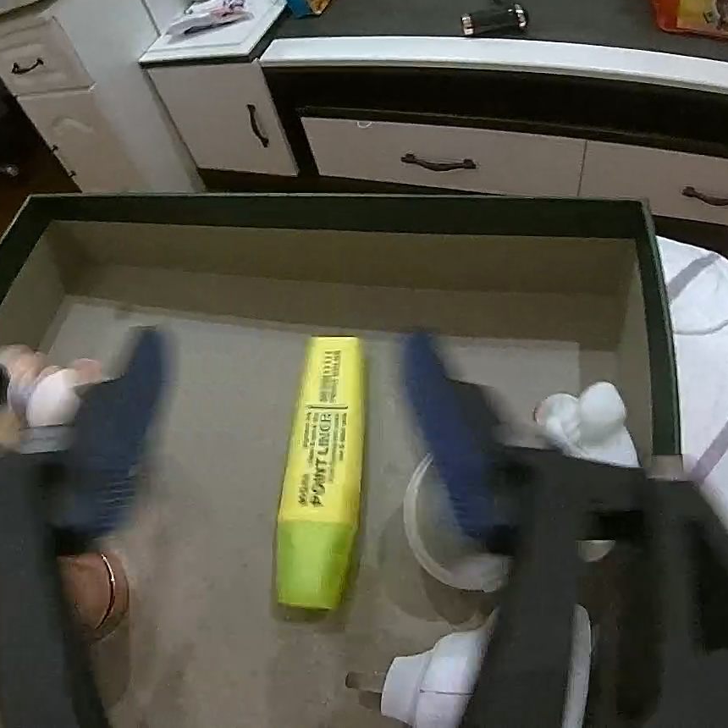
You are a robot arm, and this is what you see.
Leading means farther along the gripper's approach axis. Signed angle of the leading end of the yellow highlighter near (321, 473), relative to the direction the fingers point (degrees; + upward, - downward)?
32
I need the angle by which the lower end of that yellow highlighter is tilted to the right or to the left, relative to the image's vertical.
left by 6 deg
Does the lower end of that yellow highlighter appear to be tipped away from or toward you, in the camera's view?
toward
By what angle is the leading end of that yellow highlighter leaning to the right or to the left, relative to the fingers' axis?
right by 8 deg
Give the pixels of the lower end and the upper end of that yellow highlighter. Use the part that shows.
(305, 608) and (333, 336)
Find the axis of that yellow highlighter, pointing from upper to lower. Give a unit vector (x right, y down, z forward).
x=-0.03, y=0.89, z=-0.45
